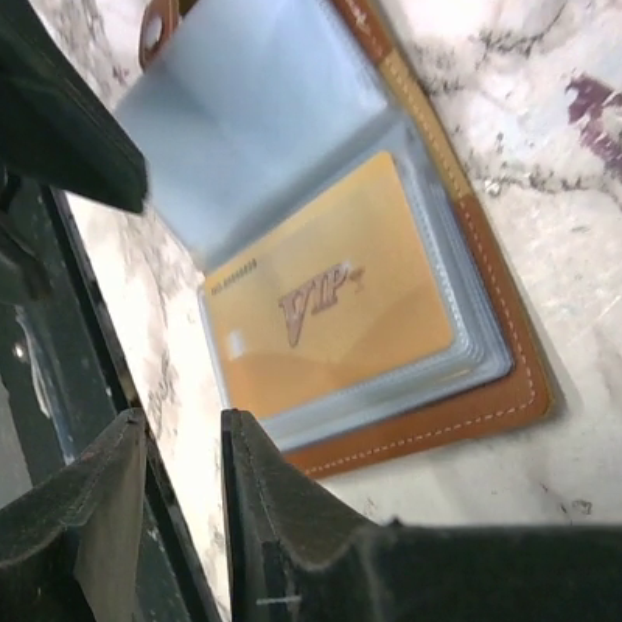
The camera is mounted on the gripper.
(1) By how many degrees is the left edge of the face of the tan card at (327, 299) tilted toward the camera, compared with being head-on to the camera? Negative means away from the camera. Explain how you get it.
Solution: Normal (right, down, forward): (-0.67, 0.01, -0.74)
Result: -41
